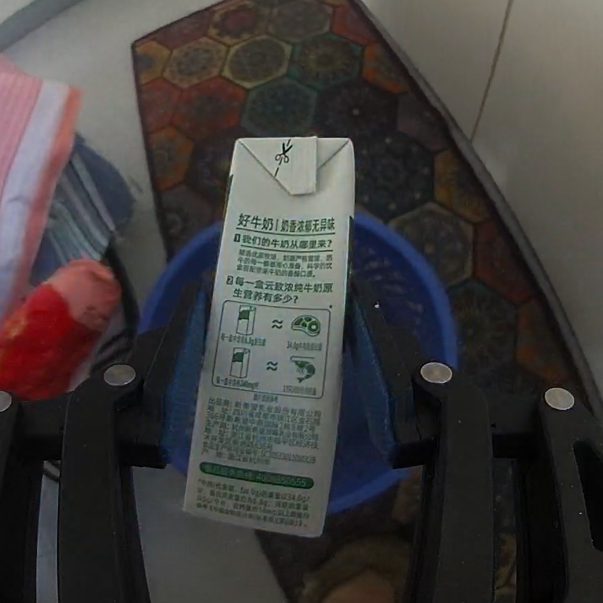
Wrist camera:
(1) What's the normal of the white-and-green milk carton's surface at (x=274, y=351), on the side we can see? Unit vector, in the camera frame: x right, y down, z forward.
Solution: (-0.06, -0.18, -0.98)
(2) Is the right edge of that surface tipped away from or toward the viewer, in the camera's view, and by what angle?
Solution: 7 degrees toward.
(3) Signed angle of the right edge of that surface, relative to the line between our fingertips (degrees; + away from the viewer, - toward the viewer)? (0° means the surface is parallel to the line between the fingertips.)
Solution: -7
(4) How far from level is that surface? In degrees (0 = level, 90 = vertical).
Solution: 5 degrees.
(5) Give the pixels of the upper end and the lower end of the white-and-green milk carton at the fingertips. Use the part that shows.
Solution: (x=292, y=134) and (x=261, y=533)
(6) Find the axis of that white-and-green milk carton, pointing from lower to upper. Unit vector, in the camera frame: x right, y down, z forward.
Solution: (0.06, -0.98, 0.17)
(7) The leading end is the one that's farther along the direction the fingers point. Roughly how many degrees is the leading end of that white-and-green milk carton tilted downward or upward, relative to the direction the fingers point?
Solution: 50 degrees up.
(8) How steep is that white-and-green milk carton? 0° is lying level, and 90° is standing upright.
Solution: 1 degree.
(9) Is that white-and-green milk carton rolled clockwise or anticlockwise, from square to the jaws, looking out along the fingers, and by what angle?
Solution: 6 degrees clockwise.
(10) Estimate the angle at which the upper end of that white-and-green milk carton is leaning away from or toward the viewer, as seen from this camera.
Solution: 6 degrees away.
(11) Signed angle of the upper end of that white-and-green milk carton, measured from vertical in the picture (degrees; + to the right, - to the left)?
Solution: 4
